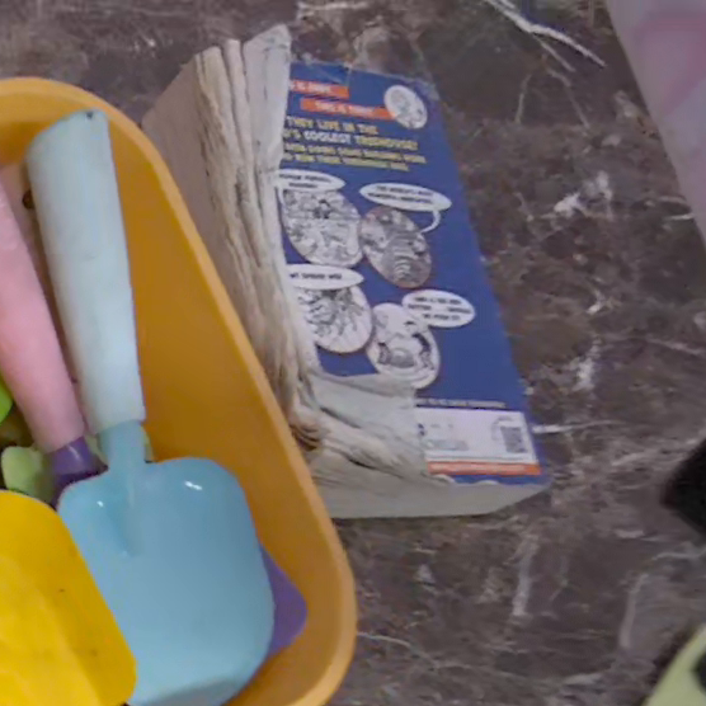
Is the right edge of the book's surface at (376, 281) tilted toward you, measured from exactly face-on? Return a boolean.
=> False
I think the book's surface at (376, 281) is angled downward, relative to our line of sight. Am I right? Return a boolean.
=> False
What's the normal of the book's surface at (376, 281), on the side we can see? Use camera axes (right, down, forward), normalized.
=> x=0.72, y=-0.48, z=-0.51
